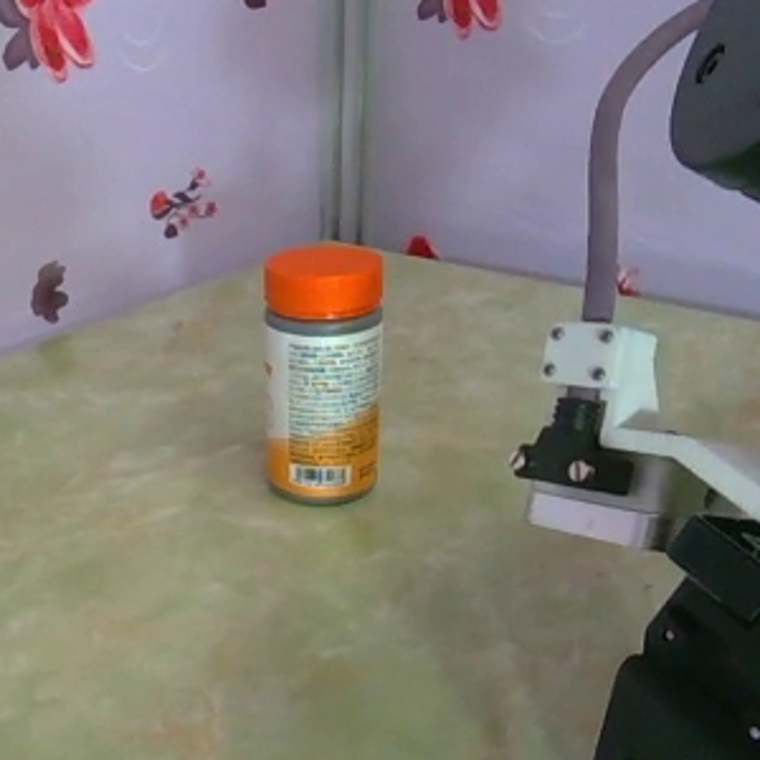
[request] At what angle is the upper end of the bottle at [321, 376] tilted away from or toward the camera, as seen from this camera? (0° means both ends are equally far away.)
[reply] 21 deg toward.
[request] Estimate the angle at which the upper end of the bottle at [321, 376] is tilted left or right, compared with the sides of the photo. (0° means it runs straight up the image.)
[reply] 2 deg right.
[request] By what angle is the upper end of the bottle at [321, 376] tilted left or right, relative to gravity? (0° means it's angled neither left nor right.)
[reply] 2 deg right.
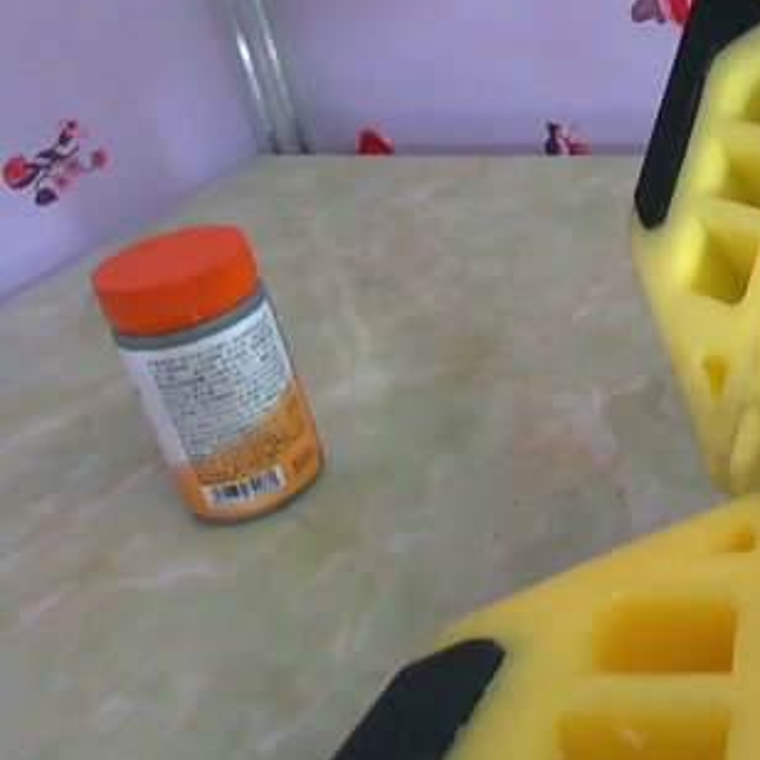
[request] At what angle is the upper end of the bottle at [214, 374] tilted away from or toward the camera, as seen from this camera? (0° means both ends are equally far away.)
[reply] 25 deg toward.
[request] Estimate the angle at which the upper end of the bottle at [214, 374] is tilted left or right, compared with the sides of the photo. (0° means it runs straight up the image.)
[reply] 20 deg left.
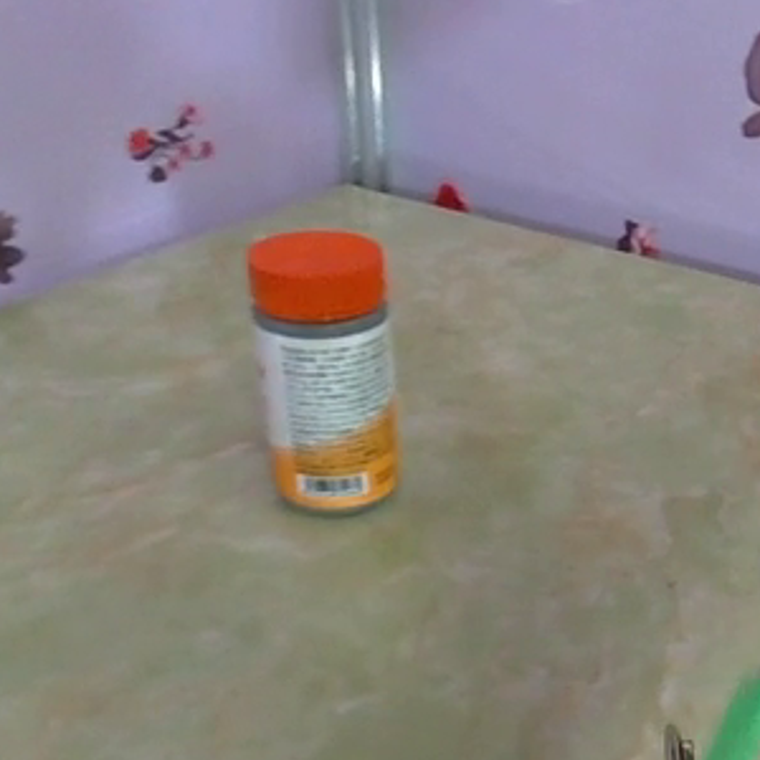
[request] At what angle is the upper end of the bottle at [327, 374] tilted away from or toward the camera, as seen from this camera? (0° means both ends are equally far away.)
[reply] 25 deg toward.
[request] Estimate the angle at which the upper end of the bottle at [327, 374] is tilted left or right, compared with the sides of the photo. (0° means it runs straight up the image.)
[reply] 5 deg left.
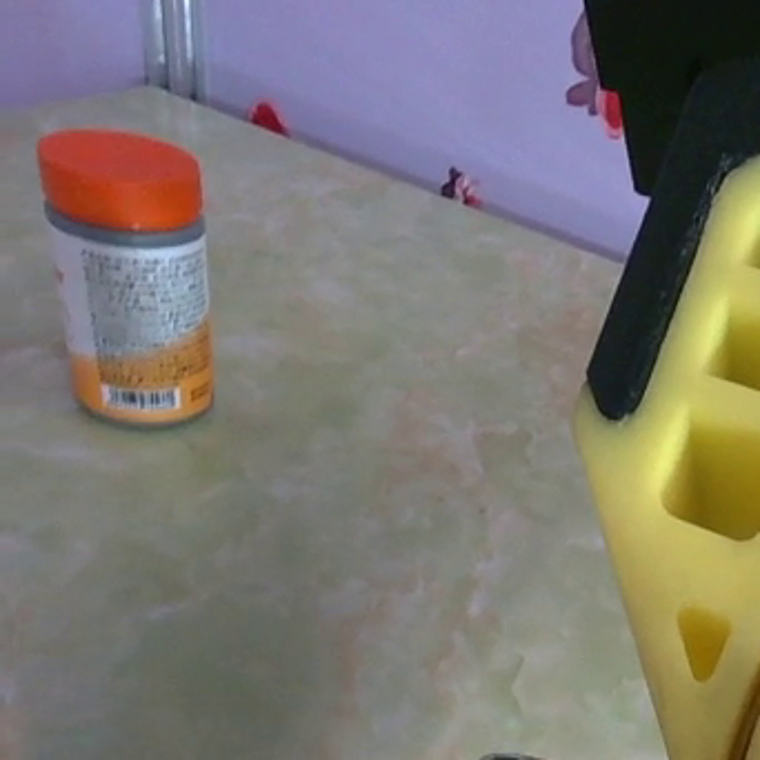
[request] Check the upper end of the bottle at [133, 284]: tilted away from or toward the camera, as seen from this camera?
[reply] Toward.
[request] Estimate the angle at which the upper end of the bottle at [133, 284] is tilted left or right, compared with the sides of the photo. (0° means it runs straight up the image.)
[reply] 9 deg left.
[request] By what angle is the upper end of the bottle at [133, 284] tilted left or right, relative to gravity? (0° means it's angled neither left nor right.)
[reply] 2 deg left.
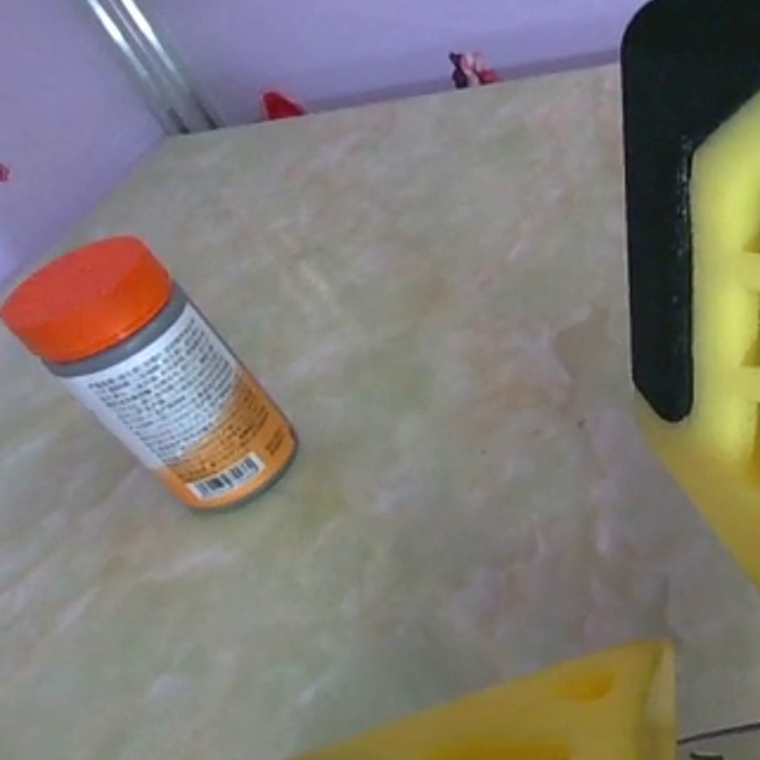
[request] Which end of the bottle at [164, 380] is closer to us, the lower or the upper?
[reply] Upper.
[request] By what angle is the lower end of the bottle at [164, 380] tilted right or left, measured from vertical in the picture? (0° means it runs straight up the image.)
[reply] 40 deg right.
